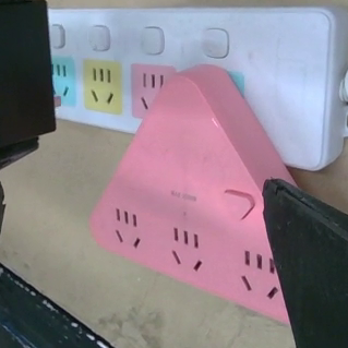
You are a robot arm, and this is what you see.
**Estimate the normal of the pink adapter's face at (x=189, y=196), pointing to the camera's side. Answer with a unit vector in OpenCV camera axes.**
[-0.58, 0.32, -0.75]

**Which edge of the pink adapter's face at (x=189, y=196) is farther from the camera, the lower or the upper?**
Lower.

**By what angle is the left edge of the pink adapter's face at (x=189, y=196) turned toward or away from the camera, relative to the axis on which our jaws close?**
Away by 40°.

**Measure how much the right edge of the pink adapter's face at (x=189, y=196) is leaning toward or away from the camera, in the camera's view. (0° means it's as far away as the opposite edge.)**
Toward by 37°.

